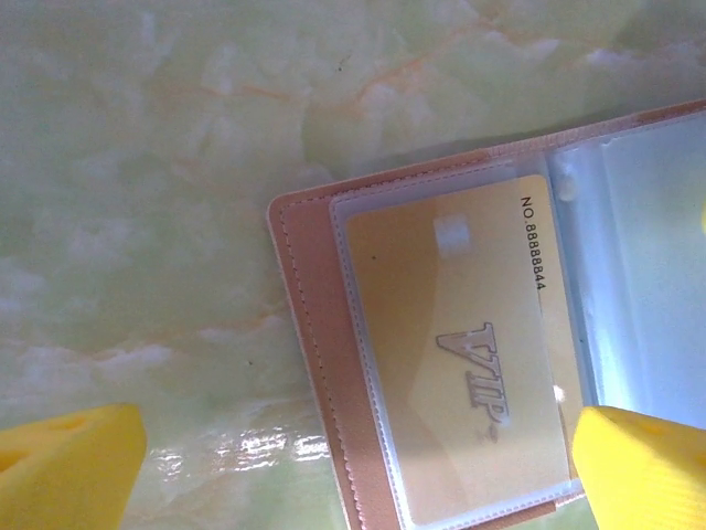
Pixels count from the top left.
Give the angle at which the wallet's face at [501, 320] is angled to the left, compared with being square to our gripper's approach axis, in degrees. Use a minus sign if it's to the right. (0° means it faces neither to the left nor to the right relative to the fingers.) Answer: -9
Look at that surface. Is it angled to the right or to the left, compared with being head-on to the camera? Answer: right
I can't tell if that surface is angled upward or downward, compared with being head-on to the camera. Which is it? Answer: down
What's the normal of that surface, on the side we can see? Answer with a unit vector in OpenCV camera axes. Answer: x=0.12, y=0.11, z=-0.99
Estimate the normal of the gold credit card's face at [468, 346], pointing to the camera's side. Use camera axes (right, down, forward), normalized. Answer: x=0.12, y=0.12, z=-0.99
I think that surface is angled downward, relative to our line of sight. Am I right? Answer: yes
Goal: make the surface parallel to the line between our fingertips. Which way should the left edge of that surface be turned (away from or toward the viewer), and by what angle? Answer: turn it away from the viewer by 8 deg
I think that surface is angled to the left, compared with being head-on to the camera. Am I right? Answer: no
